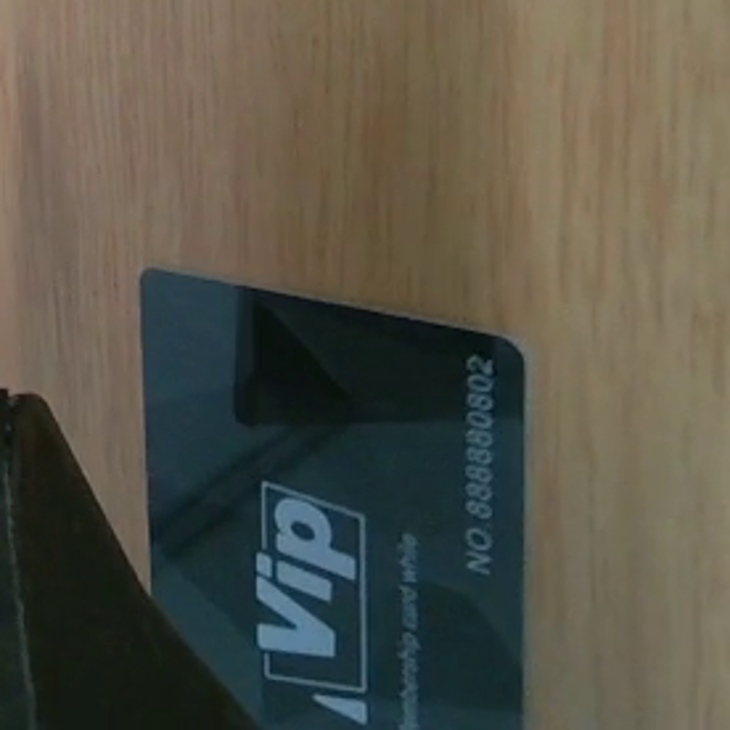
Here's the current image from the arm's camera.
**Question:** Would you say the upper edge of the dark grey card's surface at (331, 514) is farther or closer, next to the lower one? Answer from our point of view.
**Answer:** Closer.

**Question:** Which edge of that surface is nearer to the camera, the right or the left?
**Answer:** Right.

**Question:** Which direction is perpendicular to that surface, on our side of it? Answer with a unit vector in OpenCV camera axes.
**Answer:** (-0.42, 0.33, -0.85)

